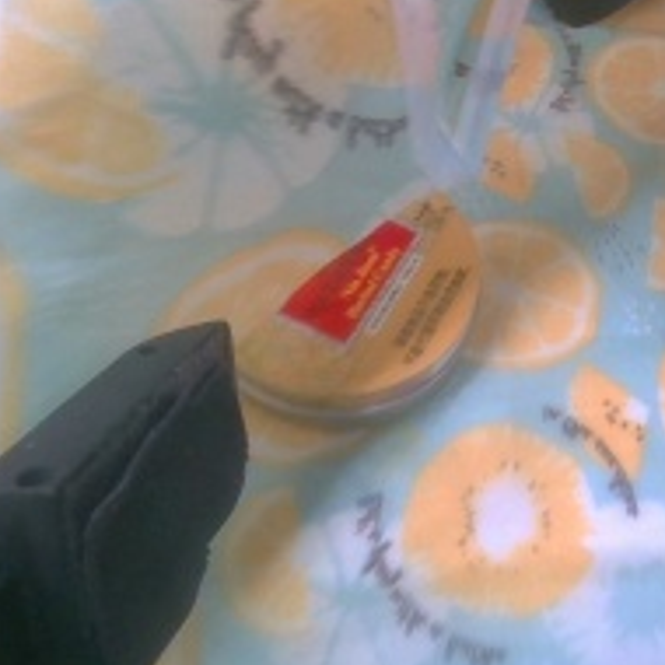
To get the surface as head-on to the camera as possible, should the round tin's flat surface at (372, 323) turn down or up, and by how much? Turn it down by 25 degrees
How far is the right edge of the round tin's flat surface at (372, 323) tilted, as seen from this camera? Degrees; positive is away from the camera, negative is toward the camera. -3
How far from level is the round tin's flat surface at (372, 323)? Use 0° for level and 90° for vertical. 4 degrees
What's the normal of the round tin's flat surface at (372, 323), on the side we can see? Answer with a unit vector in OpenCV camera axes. x=-0.09, y=-0.41, z=-0.91
